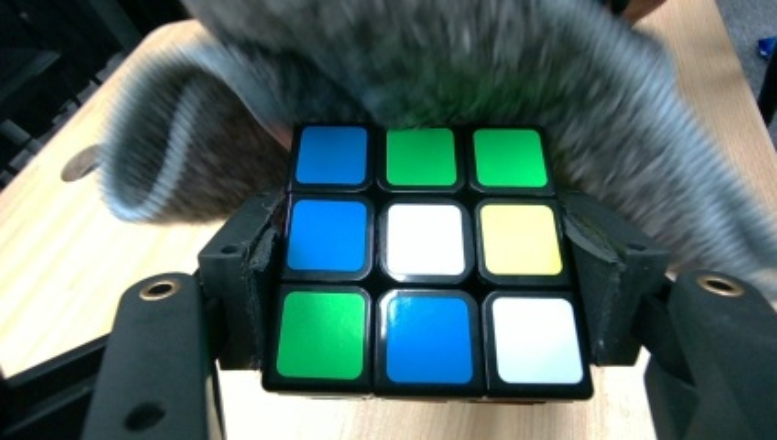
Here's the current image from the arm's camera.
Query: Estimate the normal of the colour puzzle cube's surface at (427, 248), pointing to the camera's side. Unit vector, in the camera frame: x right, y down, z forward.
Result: [-0.01, -0.44, -0.90]
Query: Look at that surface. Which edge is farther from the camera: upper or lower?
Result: upper
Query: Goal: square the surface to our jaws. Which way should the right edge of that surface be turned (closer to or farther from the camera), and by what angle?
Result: turn it farther from the camera by 1 degree
